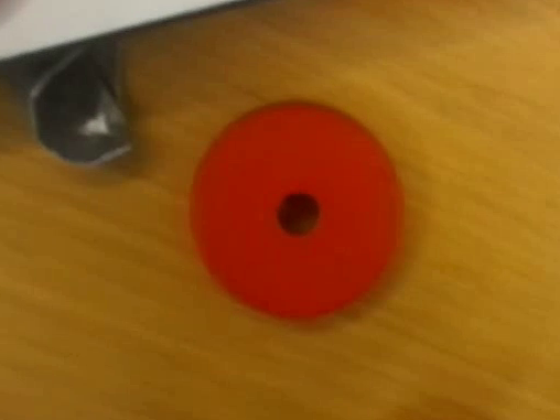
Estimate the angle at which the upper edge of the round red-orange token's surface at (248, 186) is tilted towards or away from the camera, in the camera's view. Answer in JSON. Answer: {"direction": "towards", "degrees": 5}
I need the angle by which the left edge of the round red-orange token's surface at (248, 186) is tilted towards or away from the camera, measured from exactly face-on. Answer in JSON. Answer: {"direction": "away", "degrees": 3}
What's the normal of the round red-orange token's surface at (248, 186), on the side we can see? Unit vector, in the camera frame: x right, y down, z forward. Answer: (-0.02, 0.12, -0.99)
